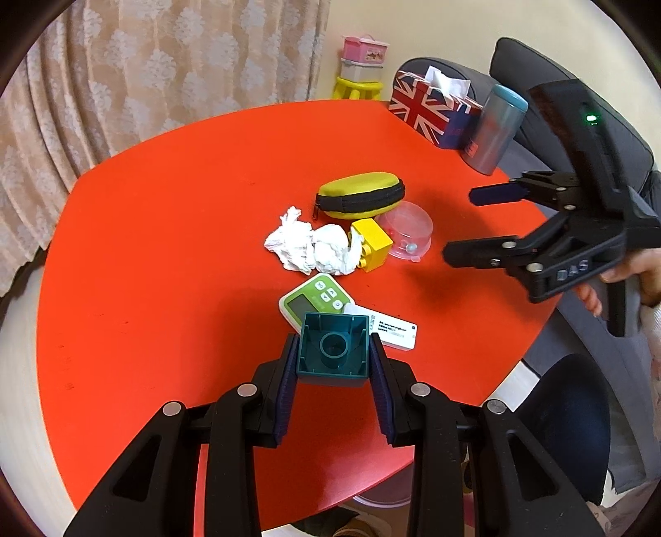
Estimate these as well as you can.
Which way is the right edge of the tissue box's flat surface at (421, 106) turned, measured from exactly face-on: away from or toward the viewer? toward
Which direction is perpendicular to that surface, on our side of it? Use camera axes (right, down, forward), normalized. x=-0.91, y=0.28, z=-0.31
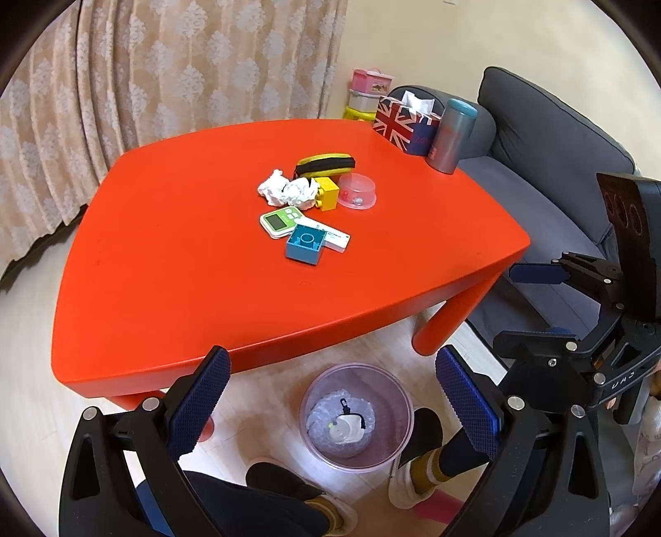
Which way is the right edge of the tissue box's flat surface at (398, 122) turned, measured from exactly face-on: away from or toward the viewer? toward
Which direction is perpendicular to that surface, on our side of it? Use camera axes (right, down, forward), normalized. x=-0.93, y=0.18, z=-0.32
